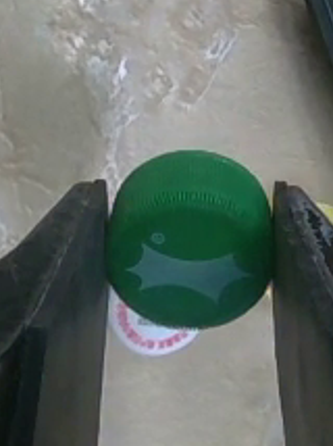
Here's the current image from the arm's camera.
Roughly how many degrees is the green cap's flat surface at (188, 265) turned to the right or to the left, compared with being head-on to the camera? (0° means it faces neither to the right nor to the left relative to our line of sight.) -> 0 degrees
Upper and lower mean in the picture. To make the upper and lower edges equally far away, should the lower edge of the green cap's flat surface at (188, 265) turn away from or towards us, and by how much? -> turn it 31 degrees towards us
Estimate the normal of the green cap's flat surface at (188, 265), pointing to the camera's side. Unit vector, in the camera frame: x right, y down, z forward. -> x=-0.03, y=0.47, z=-0.88
